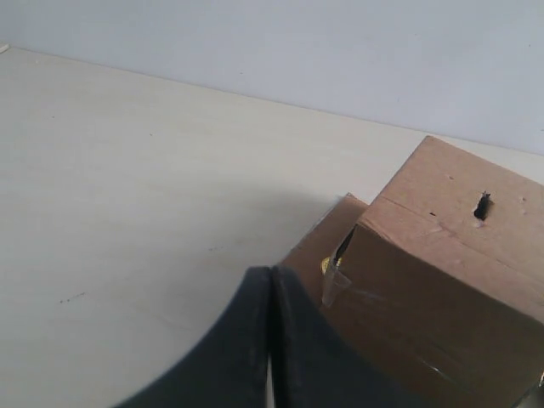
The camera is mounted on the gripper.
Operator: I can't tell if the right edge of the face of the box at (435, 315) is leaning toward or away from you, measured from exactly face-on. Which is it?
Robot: Toward me
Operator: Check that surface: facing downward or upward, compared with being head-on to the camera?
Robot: Downward
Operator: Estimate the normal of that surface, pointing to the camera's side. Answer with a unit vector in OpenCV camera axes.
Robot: (-0.41, 0.45, -0.80)
